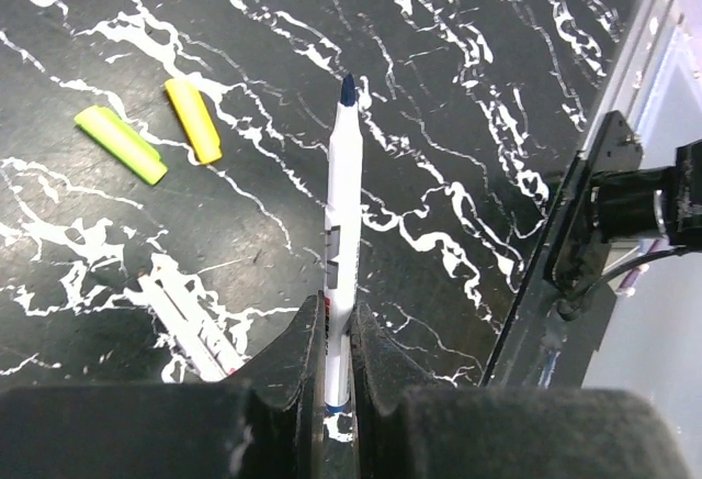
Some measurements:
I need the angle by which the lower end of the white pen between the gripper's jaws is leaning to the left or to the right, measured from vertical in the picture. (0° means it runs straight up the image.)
2 degrees to the left
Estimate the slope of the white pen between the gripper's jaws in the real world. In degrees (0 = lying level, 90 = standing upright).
28 degrees
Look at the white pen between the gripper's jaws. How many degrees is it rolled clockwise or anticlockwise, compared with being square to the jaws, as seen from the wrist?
2 degrees clockwise
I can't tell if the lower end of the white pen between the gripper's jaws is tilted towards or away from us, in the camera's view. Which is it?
away from us
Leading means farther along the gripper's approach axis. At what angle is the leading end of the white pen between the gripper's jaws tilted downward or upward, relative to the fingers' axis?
73 degrees upward
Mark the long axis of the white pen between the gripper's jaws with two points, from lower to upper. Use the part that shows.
[335, 411] and [348, 74]
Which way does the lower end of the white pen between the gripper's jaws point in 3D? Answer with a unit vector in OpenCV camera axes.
[-0.04, 0.86, 0.50]
